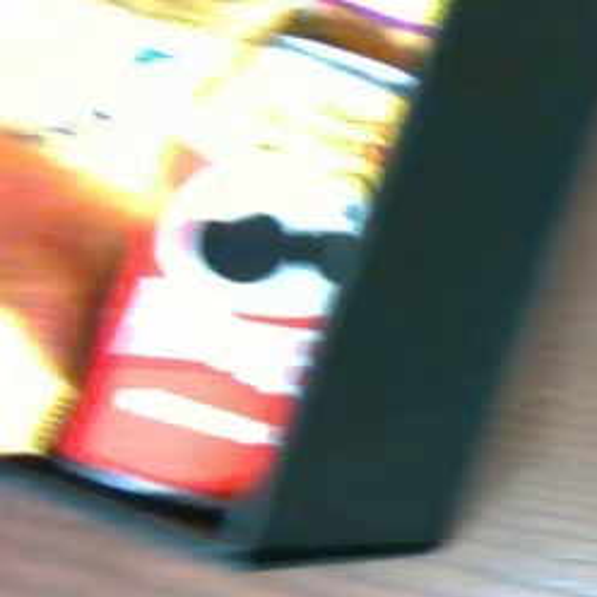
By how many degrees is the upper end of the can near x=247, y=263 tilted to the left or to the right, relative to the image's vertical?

Right by 20°.

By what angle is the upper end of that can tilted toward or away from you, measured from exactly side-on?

Away by 6°.

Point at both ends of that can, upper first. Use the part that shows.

x=333, y=33 and x=160, y=497

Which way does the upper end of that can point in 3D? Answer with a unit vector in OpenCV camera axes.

[0.33, -0.94, 0.08]

